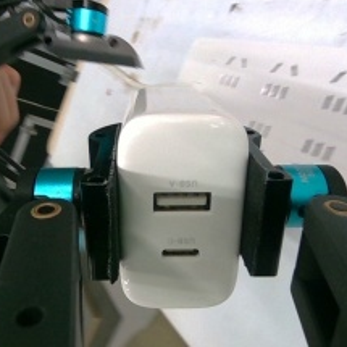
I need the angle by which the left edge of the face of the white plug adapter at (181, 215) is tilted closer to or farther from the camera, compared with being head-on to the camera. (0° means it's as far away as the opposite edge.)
closer by 6 deg
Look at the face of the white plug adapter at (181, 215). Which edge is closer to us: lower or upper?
upper
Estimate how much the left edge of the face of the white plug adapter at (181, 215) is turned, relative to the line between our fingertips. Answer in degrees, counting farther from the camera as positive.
1
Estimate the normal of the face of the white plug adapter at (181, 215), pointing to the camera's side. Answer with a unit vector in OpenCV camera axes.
x=0.08, y=0.32, z=-0.94
